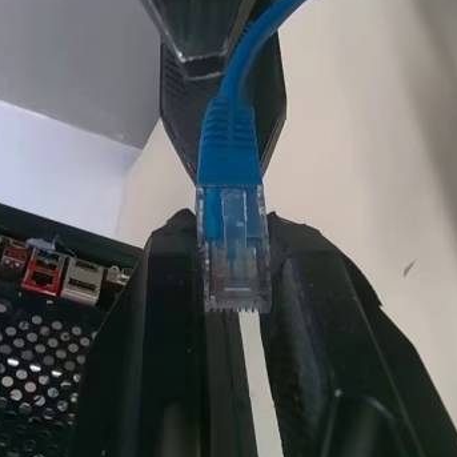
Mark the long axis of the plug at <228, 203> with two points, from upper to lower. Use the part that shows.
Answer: <222, 96> and <234, 312>
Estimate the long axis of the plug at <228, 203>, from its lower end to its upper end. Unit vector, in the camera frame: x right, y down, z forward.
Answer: [-0.05, -0.93, 0.36]
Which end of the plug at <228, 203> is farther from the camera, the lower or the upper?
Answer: The upper end
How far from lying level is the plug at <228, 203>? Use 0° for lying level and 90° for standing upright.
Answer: 10°
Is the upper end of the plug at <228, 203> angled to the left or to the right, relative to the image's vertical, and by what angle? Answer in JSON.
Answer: {"direction": "left", "degrees": 3}
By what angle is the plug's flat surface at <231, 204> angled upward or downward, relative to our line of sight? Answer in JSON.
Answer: {"direction": "up", "degrees": 24}
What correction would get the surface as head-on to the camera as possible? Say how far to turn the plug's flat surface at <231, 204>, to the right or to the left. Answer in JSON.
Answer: {"turn": "left", "degrees": 8}
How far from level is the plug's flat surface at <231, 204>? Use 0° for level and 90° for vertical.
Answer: 71°
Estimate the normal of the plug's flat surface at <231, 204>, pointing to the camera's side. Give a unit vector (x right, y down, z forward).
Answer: [0.12, -0.35, -0.93]
